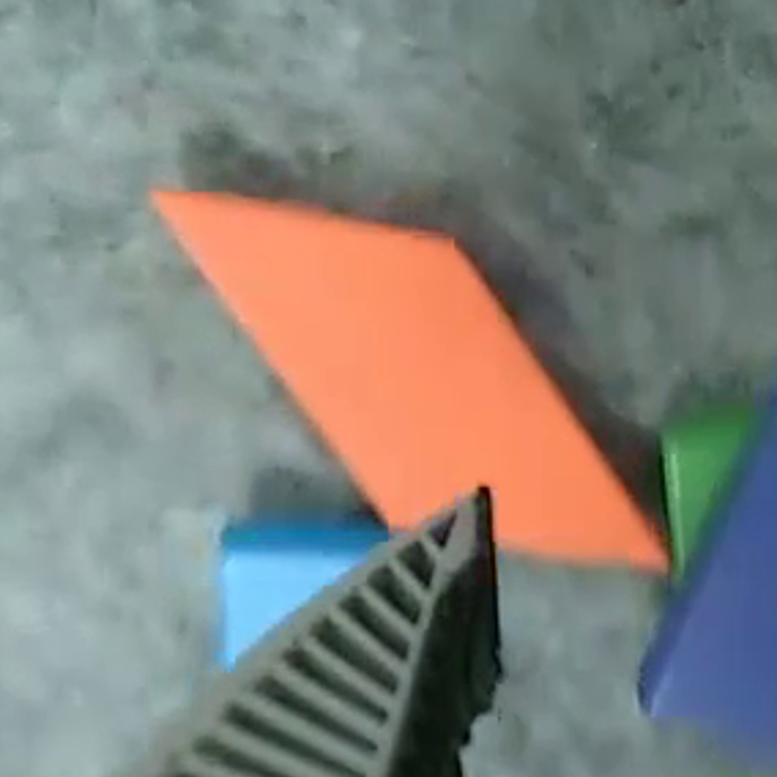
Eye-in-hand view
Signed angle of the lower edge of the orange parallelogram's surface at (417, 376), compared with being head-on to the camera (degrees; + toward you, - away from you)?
-16
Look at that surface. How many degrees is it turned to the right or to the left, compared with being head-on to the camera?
4° left
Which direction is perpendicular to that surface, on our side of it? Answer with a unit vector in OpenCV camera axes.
(-0.08, 0.29, -0.95)
